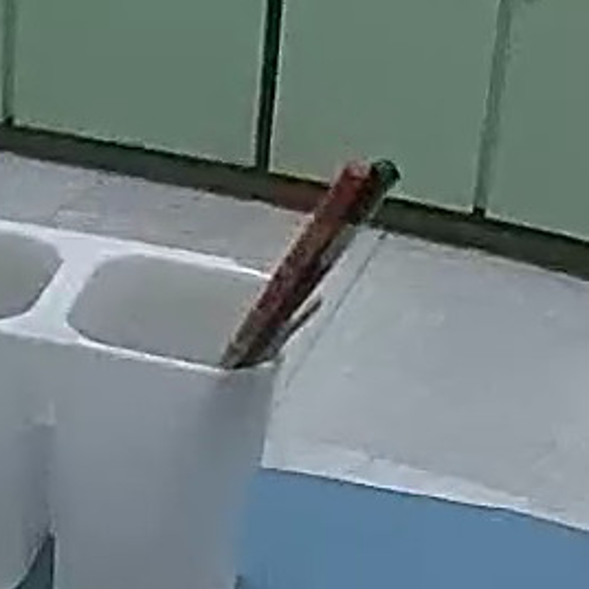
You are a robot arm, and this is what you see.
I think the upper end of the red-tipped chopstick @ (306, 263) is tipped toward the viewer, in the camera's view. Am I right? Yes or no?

Yes

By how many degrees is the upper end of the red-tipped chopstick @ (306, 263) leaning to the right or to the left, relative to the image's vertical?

35° right

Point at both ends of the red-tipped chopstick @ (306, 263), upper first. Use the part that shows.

(381, 155) and (230, 371)

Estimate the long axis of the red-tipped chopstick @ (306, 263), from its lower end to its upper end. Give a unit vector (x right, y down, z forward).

x=0.40, y=-0.56, z=-0.73

